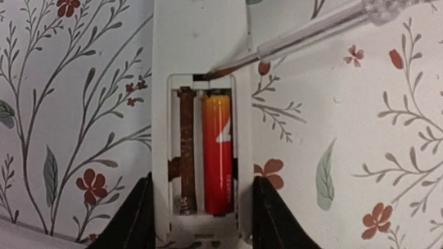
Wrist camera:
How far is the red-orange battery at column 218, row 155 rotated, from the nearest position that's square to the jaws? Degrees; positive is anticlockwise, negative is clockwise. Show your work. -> Ends: upper column 216, row 94; lower column 220, row 215
Axis, lower to upper (right, down, forward): [-0.04, -1.00, -0.05]
Fingers: [-0.05, -0.65, 0.75]
Result: 2
